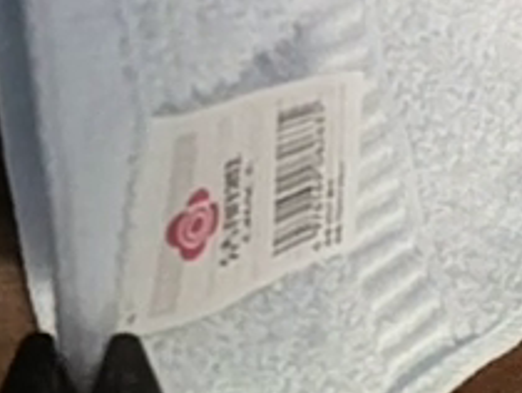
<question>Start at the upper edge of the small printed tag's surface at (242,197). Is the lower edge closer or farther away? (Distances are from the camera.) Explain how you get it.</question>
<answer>Normal (right, down, forward): x=0.55, y=0.34, z=-0.76
Result: farther away</answer>
